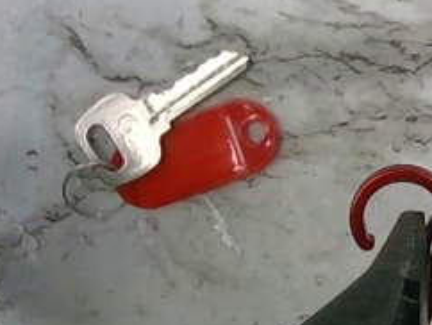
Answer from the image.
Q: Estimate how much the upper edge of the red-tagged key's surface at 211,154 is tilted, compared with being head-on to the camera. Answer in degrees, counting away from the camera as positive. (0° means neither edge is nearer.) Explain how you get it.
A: Normal (right, down, forward): x=-0.30, y=0.07, z=-0.95
Result: -3
